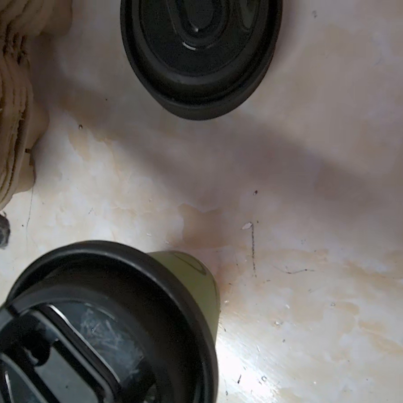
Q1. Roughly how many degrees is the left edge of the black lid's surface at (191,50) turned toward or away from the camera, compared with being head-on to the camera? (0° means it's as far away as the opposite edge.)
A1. Away from the camera by 4°

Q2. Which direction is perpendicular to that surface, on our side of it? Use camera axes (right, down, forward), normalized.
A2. (-0.03, 0.16, -0.99)

